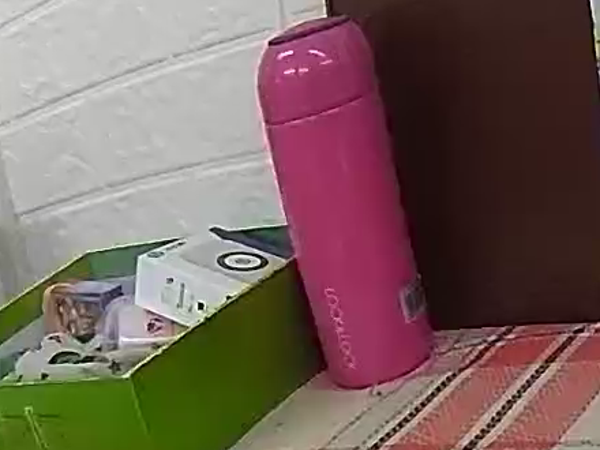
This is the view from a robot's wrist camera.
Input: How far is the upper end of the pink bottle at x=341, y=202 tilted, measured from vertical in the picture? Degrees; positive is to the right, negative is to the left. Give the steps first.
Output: Ends: upper x=310, y=20; lower x=385, y=383
Result: -12
